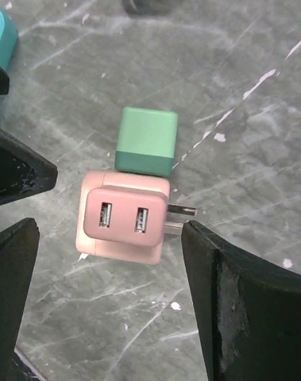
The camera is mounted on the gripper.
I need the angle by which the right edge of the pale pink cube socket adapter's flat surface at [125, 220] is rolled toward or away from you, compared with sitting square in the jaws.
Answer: 7° toward me
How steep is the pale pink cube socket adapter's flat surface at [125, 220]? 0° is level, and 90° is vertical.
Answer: 3°
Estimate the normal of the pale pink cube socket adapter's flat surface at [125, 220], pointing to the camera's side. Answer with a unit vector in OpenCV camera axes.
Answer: [-0.04, 0.04, -1.00]
